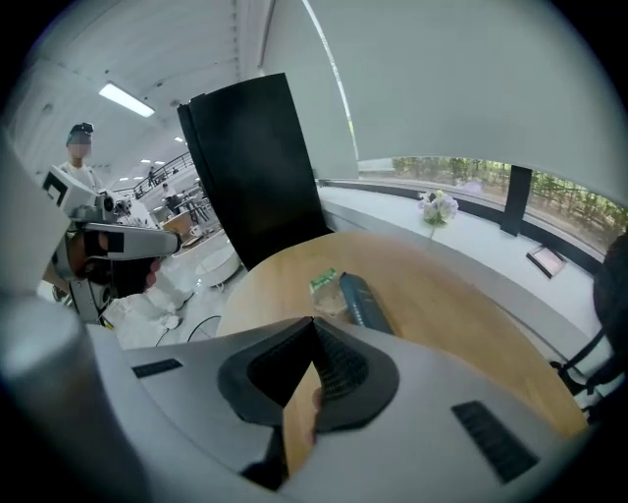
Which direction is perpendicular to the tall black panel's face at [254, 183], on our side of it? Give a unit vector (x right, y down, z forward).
(0.32, 0.45, -0.84)

